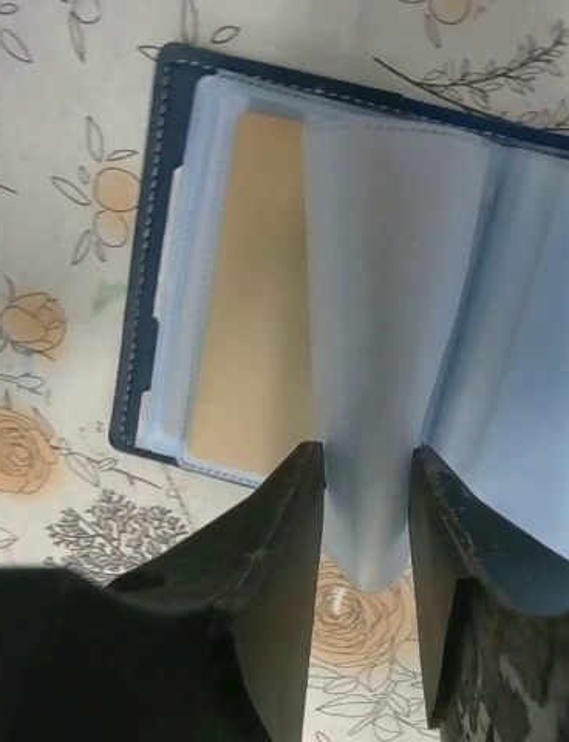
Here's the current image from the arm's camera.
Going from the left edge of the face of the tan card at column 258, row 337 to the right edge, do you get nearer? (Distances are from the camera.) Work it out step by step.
Normal (right, down, forward): [-0.40, 0.27, -0.87]
Result: Yes
